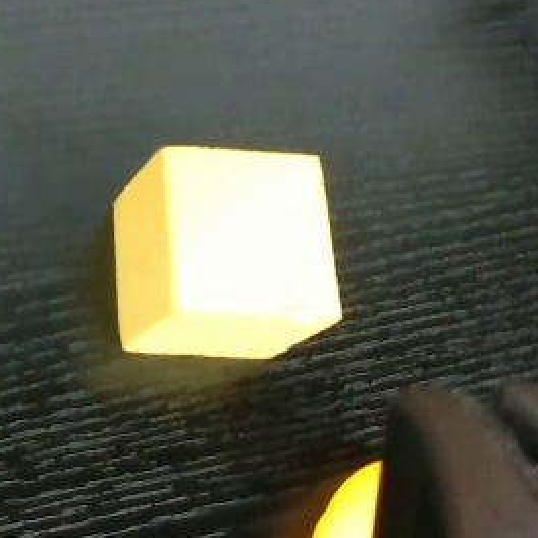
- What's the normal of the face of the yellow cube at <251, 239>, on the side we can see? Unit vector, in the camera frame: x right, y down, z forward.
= (0.38, -0.29, -0.88)
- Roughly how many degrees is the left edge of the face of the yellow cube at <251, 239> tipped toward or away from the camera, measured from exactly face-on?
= 23° toward.
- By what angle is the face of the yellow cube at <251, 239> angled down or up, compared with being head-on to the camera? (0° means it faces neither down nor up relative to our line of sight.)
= 19° up.
